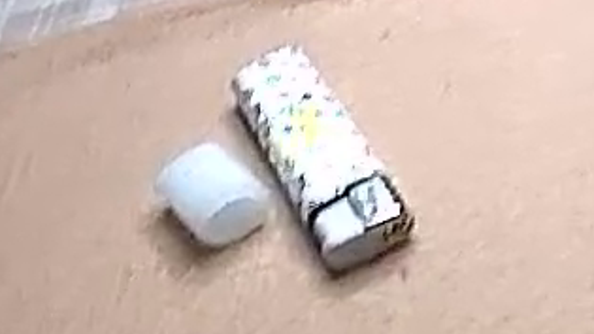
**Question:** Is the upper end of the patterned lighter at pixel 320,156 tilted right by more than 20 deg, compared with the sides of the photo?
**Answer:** No.

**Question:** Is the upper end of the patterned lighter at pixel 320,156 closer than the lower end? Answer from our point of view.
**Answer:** No.

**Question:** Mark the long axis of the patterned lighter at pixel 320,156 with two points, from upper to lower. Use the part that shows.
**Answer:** 261,57 and 377,257

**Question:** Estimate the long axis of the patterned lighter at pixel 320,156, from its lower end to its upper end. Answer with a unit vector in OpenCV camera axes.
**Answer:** [-0.31, -0.58, 0.76]

